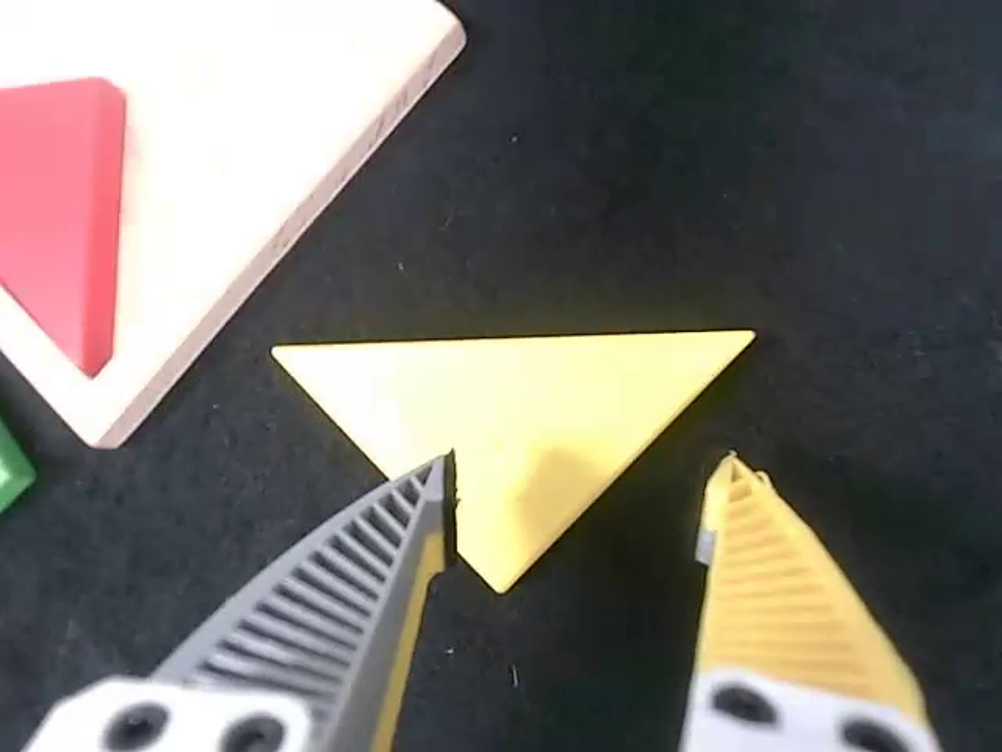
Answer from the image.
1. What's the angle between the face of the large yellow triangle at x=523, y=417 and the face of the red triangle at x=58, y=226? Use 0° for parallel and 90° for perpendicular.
2 degrees.
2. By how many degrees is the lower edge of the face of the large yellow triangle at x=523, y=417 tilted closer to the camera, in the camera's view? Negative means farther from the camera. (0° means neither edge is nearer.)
2
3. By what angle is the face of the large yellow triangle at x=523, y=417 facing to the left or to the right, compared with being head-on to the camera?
Left by 9 degrees.
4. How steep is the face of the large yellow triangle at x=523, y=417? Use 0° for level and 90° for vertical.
2 degrees.
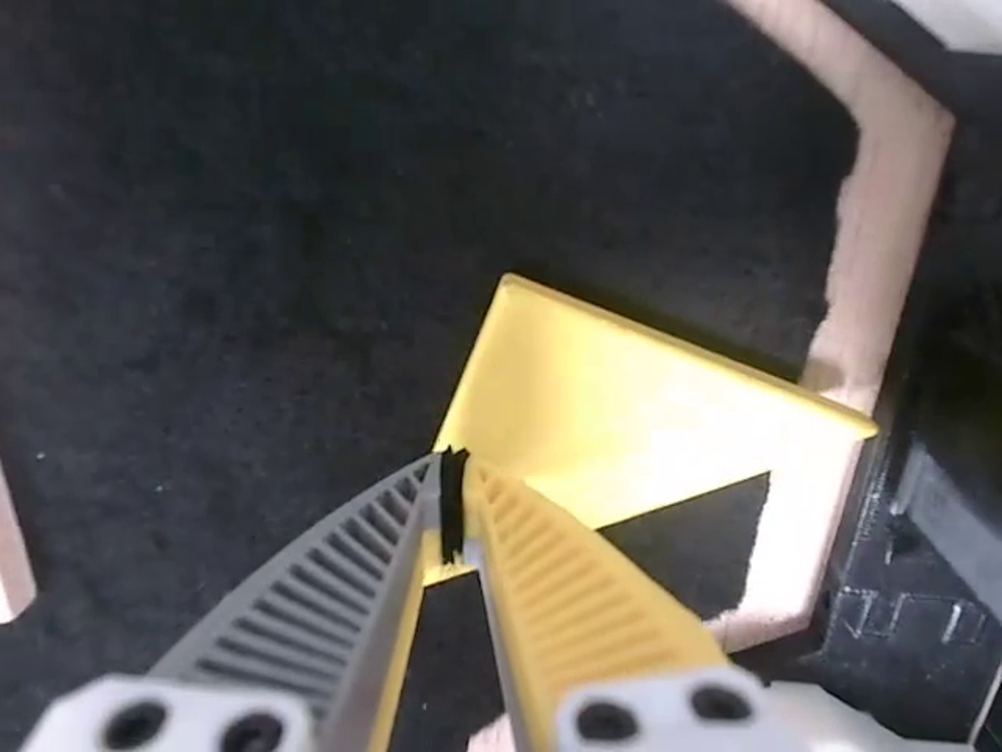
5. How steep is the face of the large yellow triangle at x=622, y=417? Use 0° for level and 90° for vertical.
2 degrees.
